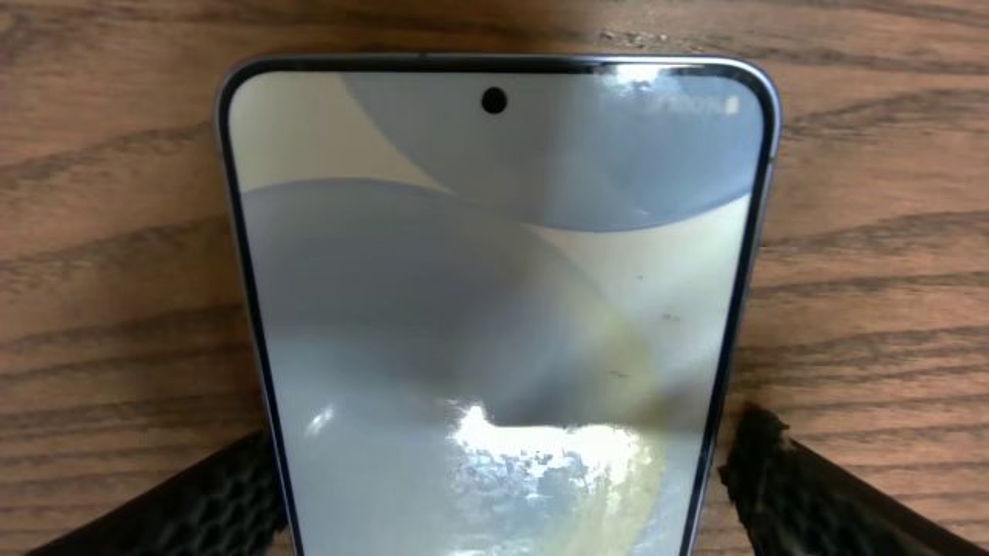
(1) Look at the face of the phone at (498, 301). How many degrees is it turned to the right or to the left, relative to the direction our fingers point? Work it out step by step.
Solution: Normal (right, down, forward): (0.01, 0.35, -0.93)
Fingers: (0.01, -0.44, 0.90)
Result: 1° to the right
